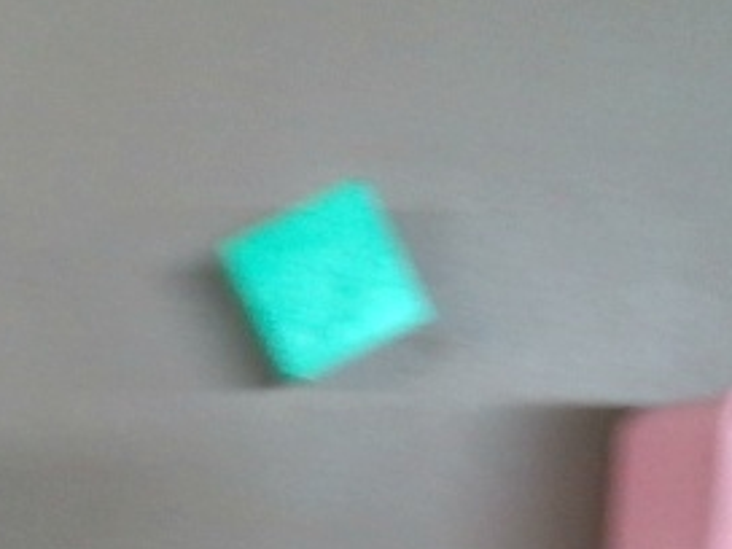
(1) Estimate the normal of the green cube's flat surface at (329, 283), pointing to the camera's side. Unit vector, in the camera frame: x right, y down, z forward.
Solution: x=0.16, y=-0.12, z=-0.98
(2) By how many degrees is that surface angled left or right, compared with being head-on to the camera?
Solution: 7 deg right
